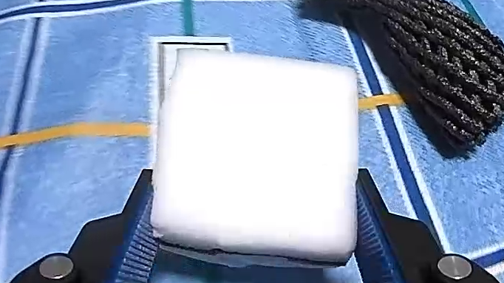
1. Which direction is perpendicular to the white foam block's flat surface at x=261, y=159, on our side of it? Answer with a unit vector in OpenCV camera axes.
(0.00, -0.41, -0.91)
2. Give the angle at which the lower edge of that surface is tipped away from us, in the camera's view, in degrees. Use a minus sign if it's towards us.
-22
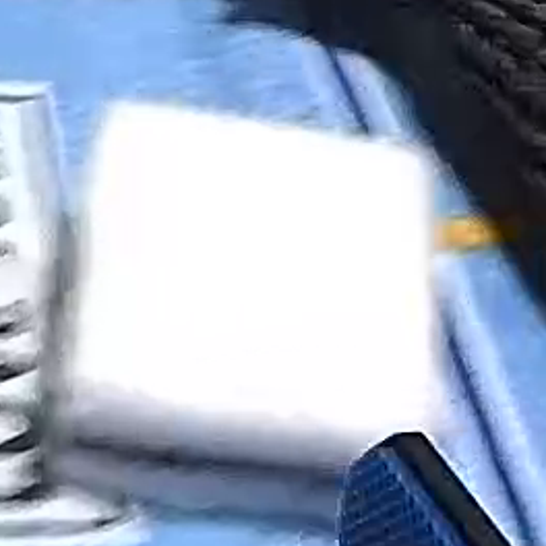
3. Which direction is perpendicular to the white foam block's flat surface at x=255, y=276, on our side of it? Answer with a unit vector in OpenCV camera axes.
(0.18, -0.55, -0.81)
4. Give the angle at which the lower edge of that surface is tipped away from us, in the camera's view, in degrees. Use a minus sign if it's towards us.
-34
